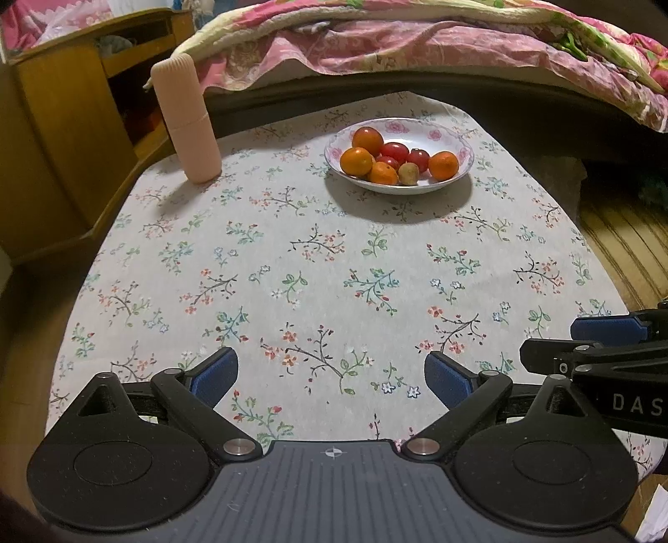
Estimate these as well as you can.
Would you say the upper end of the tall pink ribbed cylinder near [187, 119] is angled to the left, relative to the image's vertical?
Yes.
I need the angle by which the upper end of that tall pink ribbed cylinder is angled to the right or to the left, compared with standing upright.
1 deg right.
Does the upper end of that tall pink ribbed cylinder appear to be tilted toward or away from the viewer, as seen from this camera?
Toward.
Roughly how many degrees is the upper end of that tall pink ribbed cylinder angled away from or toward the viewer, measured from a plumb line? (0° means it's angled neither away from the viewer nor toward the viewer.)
0 deg.
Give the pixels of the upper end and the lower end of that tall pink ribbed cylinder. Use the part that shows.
[170, 57] and [208, 181]
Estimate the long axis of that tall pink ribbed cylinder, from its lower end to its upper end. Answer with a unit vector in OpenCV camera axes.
(-0.06, -0.65, -0.75)
